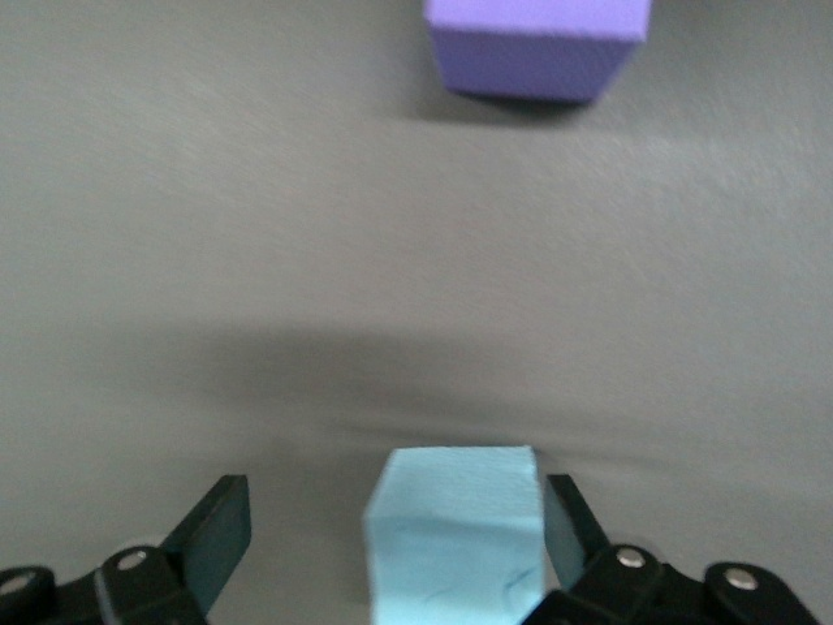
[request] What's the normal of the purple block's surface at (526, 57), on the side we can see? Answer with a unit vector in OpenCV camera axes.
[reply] x=-0.12, y=0.99, z=0.11
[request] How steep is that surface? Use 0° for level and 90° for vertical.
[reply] 89°
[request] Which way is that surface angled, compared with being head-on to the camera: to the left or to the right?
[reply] left
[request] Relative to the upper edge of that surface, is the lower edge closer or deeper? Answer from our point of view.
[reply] deeper
